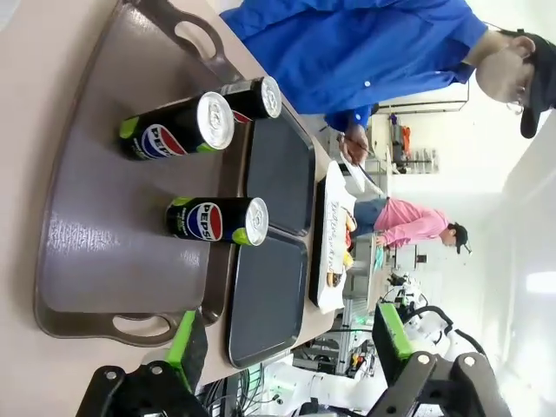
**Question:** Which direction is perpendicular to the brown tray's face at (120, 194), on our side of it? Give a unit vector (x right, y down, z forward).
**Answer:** (0.90, 0.01, -0.43)

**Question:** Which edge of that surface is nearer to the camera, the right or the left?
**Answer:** The left edge

